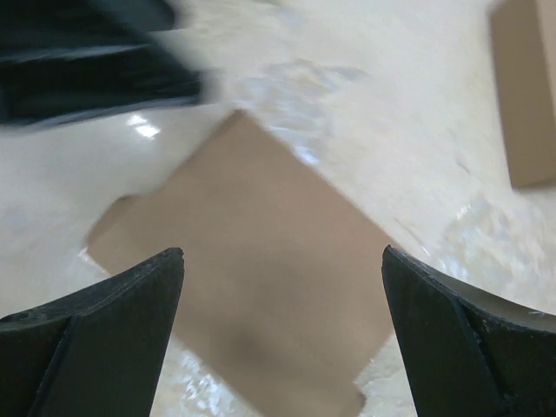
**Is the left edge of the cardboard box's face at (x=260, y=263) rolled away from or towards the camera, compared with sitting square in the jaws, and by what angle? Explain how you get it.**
Normal (right, down, forward): [0.14, -0.23, -0.96]
Line between the fingertips: [1.00, 0.00, -0.02]
Result: 9° towards

